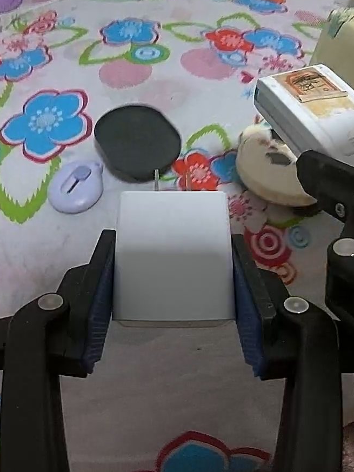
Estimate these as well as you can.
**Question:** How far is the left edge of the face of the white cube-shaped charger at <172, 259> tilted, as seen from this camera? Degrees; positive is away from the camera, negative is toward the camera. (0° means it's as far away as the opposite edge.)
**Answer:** 1

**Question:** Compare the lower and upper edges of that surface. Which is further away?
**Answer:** The upper edge

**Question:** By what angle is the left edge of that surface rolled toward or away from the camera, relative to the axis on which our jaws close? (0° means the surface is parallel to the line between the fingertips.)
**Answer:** 2° away from the camera

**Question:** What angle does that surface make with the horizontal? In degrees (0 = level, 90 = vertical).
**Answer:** 8°

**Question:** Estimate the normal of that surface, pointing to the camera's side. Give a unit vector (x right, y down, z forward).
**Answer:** [0.00, -0.37, -0.93]

